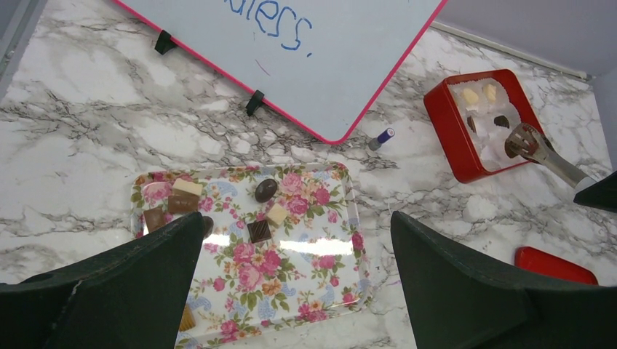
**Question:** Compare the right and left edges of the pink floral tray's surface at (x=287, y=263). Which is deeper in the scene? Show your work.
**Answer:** Normal (right, down, forward): (0.30, -0.29, -0.91)
Result: Right.

